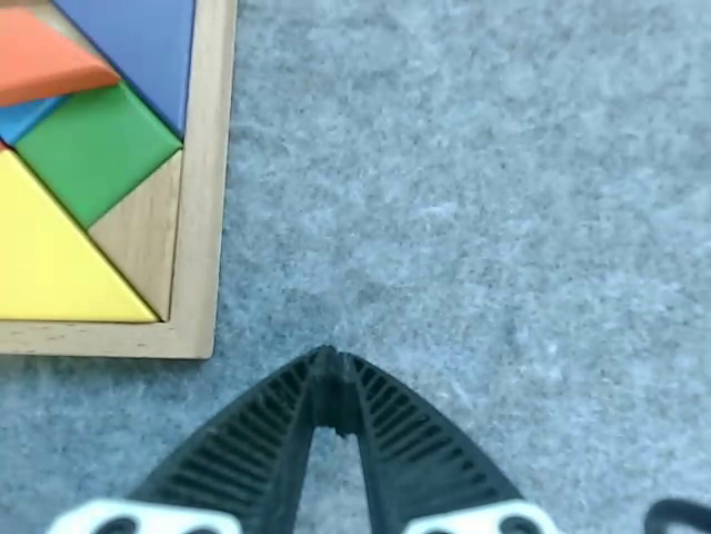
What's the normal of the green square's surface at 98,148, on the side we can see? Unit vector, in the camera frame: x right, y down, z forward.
[-0.06, -0.15, -0.99]
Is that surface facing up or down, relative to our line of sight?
Up.
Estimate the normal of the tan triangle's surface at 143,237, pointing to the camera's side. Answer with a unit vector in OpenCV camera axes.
[-0.04, -0.15, -0.99]
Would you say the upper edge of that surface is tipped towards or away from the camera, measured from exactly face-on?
Away from the camera.
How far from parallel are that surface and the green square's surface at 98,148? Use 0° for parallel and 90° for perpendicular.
1°.
